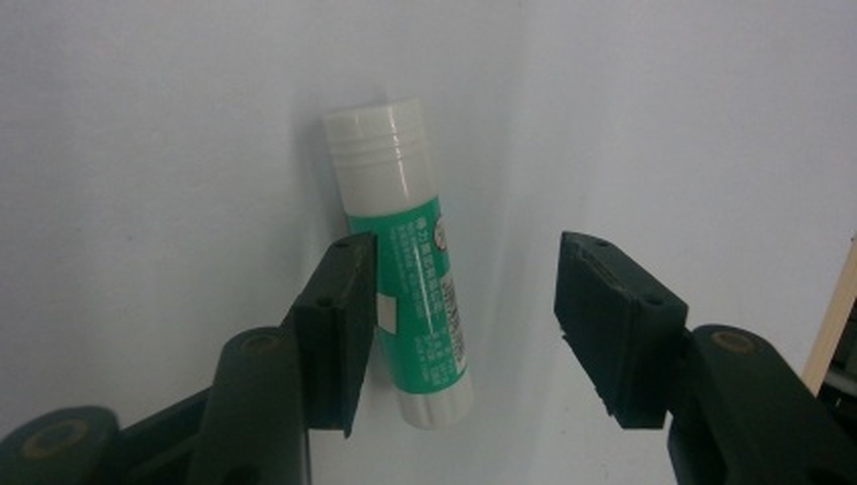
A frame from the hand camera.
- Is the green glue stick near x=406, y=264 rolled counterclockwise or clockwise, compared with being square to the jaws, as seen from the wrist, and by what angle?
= CCW by 12 degrees
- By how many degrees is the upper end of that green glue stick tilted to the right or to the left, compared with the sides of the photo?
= left by 13 degrees
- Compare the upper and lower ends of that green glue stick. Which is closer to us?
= upper
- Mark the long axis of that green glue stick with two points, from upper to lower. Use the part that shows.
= x=370, y=106 and x=444, y=426
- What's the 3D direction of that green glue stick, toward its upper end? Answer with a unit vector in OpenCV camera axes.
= x=-0.20, y=-0.94, z=-0.27
